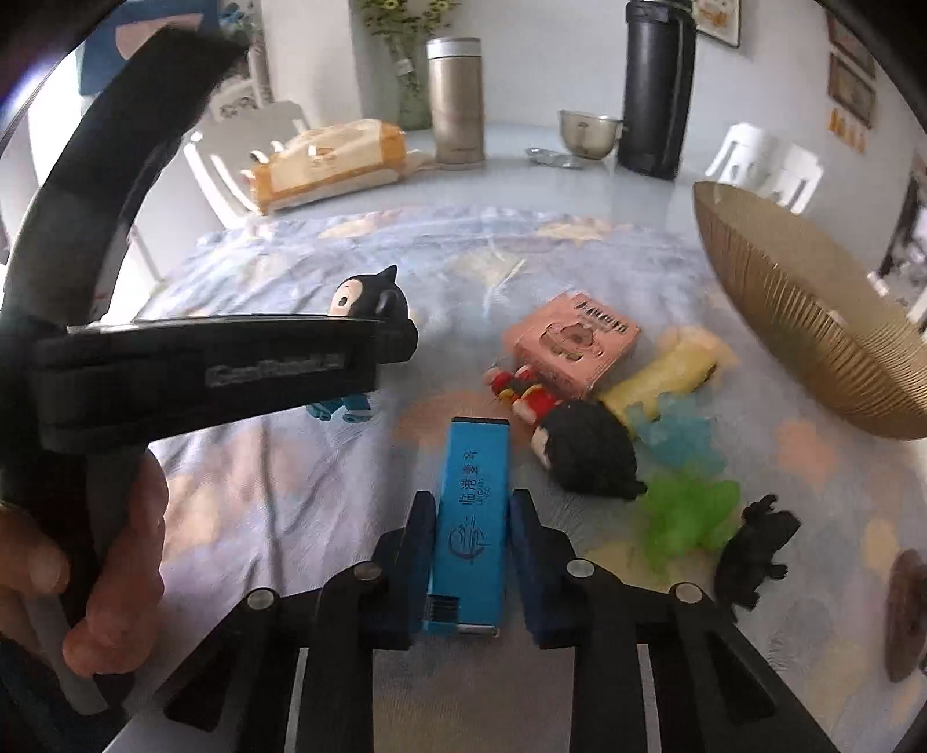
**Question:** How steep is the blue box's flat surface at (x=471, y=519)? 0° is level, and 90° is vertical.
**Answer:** 4°.

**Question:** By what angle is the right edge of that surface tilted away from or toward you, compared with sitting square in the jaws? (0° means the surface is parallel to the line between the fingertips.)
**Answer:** 1° toward me.

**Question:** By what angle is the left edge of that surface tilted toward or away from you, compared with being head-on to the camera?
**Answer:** 0°.

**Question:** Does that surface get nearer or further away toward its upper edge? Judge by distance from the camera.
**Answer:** Further away.

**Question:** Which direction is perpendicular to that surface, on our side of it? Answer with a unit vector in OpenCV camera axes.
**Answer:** x=-0.01, y=-0.72, z=-0.70

